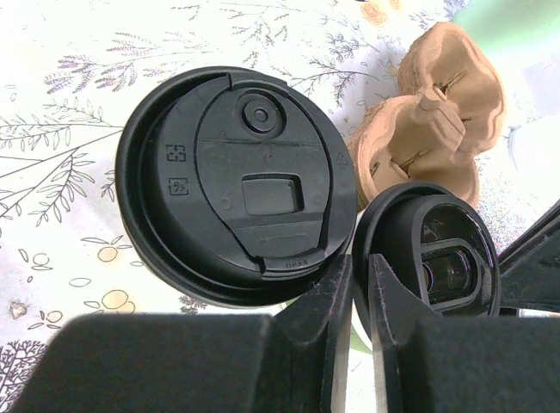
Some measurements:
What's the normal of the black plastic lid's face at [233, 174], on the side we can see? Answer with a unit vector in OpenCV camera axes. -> x=0.41, y=-0.19, z=-0.89
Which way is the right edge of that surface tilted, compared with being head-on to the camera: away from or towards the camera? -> Away.
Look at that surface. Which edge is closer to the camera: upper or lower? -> Lower.
